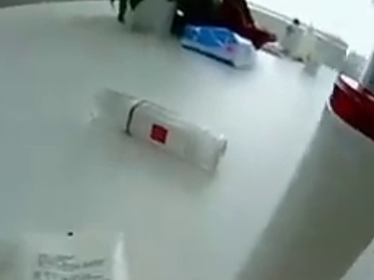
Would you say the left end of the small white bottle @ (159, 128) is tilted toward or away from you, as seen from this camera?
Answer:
Away.
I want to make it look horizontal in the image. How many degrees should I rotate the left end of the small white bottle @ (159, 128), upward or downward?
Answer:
Turn it down by 25°.
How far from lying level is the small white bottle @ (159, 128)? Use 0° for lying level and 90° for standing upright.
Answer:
1°.
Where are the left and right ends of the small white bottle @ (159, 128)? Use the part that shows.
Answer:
(94, 100) and (221, 159)
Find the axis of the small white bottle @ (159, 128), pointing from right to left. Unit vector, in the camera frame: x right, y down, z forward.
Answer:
x=-0.86, y=-0.42, z=0.29
